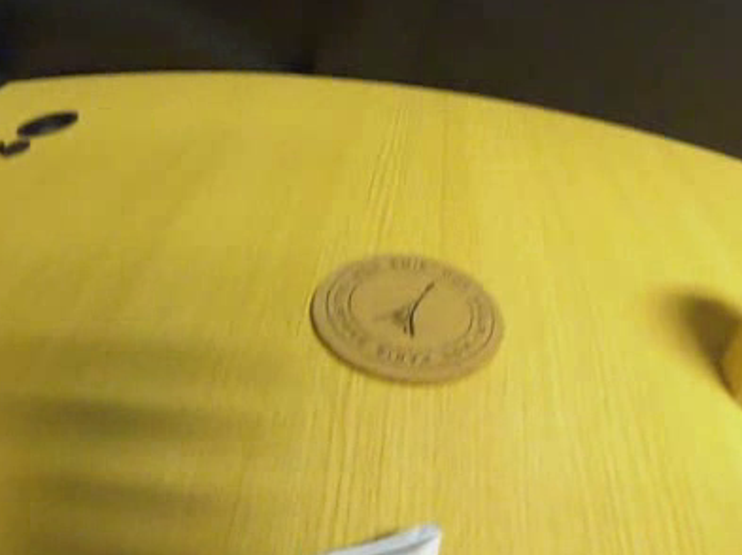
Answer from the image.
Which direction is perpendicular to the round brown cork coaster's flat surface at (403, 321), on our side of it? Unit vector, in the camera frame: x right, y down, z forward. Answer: (0.13, -0.74, -0.66)
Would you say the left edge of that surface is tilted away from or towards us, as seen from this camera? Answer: towards
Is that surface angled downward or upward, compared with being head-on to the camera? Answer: up
